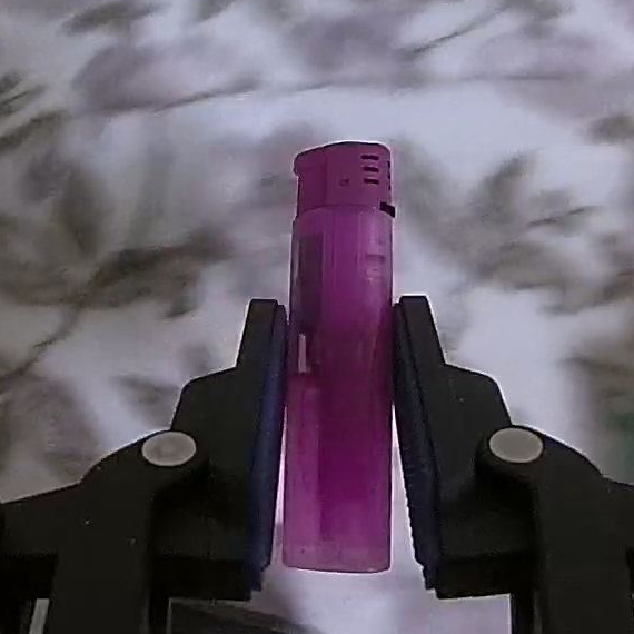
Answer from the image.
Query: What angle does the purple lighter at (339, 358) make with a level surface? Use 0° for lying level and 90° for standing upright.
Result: 10 deg
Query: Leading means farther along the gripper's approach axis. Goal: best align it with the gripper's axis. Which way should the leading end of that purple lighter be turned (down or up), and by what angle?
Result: turn it 50 deg down
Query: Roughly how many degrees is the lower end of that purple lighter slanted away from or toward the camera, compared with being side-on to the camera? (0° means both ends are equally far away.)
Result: 7 deg toward the camera
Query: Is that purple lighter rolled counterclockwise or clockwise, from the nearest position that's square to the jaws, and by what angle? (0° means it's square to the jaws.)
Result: 3 deg clockwise
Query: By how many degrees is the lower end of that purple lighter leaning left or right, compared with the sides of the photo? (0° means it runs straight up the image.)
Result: 2 deg left
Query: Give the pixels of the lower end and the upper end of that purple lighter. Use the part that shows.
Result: (330, 573) and (346, 142)
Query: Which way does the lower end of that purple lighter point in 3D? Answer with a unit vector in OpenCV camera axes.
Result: (-0.05, 0.98, -0.17)
